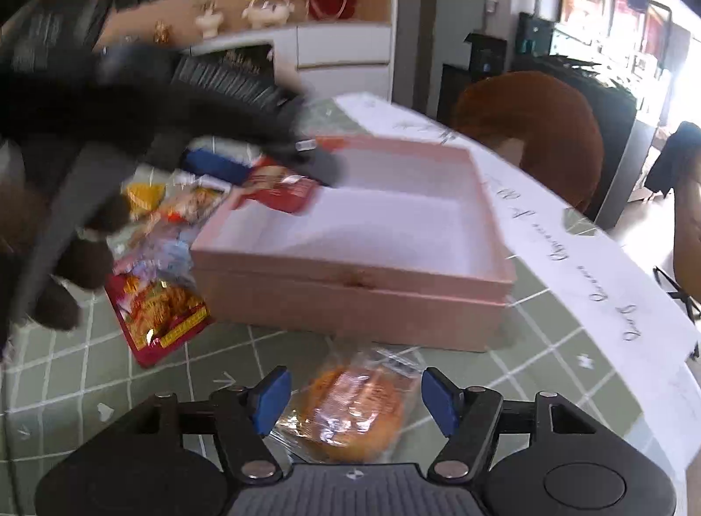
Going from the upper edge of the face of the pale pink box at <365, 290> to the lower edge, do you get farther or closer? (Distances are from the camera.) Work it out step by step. Normal (right, down, forward): (-0.14, 0.57, -0.81)
Result: Farther.
